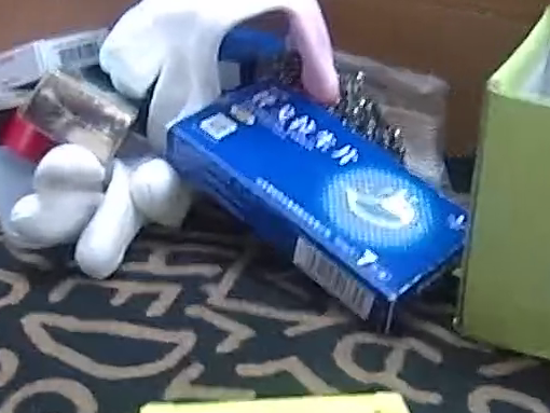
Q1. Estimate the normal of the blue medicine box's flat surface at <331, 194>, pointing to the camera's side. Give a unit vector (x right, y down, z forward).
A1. [0.14, -0.69, -0.71]

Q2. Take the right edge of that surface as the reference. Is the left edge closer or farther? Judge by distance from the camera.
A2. closer

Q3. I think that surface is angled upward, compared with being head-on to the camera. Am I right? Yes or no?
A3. yes

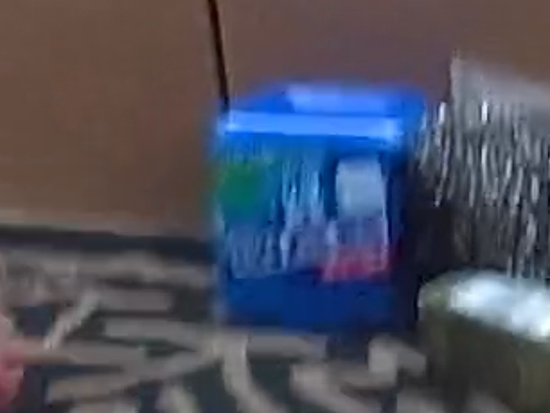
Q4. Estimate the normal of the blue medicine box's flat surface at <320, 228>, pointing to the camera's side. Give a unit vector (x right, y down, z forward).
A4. [-0.37, 0.30, -0.88]

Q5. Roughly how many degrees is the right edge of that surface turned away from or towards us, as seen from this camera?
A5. towards by 21 degrees

